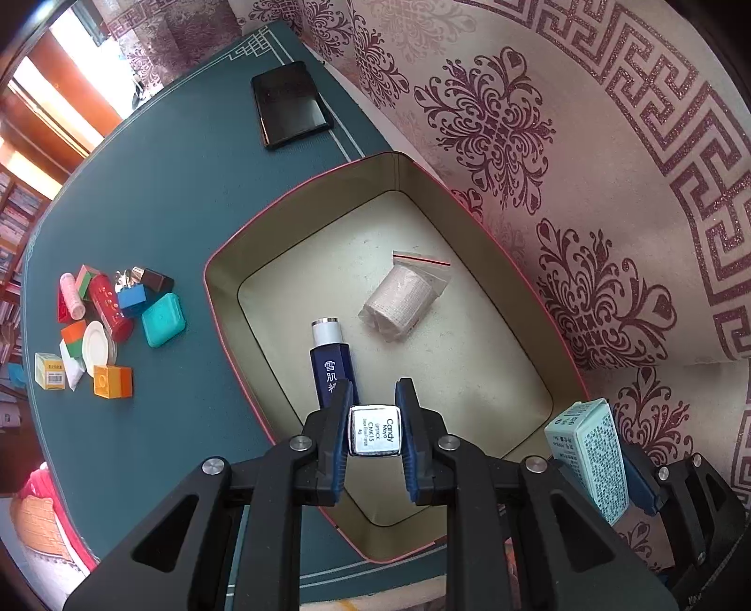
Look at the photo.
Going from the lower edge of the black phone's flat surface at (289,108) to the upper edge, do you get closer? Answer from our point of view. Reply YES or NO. NO
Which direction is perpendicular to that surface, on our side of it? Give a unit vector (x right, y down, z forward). x=-0.01, y=-0.16, z=-0.99
